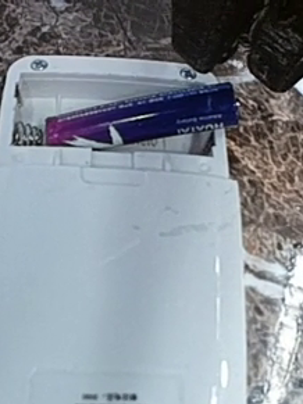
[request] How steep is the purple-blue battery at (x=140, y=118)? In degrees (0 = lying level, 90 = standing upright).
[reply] 14 degrees
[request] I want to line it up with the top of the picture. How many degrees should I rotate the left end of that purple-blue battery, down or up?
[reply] turn it 10 degrees up
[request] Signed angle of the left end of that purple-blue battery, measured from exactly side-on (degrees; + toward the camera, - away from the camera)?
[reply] -1
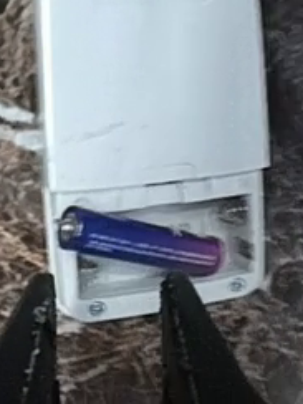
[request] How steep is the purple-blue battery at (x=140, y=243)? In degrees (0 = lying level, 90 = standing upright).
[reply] 8 degrees
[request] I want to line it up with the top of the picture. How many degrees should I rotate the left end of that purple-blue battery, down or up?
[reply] turn it 13 degrees down
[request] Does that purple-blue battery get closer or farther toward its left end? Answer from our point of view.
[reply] closer
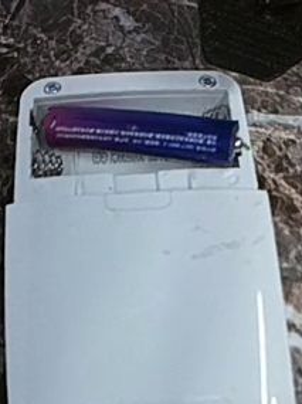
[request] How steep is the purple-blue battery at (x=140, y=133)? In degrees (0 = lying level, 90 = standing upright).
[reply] 4 degrees
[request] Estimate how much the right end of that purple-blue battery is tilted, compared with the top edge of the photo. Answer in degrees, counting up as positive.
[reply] -6
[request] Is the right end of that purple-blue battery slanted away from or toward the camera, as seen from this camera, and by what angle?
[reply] 8 degrees toward
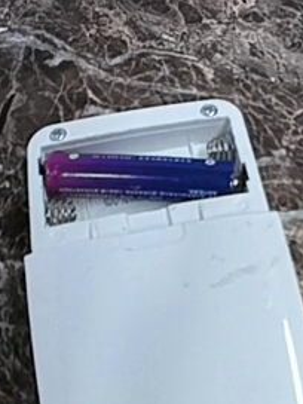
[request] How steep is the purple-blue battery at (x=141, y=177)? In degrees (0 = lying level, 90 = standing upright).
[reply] 0 degrees
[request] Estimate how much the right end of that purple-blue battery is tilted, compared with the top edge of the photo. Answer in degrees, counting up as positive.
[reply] -3
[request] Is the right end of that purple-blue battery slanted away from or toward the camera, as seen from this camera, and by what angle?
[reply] 8 degrees toward
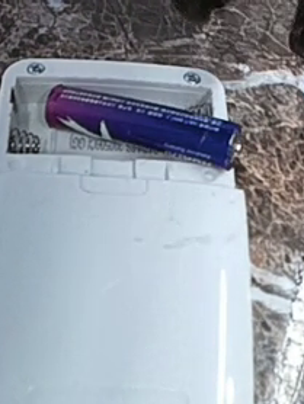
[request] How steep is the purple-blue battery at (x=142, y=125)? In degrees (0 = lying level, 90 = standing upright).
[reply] 9 degrees
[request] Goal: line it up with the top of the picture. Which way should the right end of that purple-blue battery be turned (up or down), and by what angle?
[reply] turn it 14 degrees up
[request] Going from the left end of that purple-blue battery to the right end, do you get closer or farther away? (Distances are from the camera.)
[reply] closer
